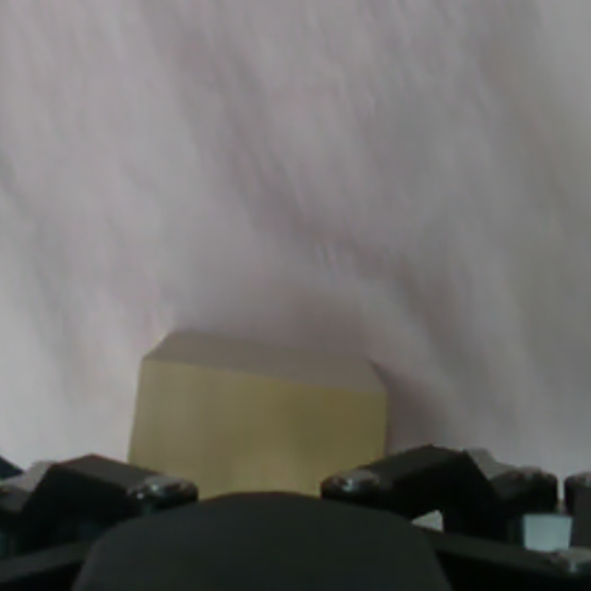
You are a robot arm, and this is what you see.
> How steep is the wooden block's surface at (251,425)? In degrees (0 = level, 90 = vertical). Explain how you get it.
Normal (right, down, forward): (-0.02, 0.04, -1.00)
Up: (-0.01, 0.08, -1.00)
Result: 2 deg
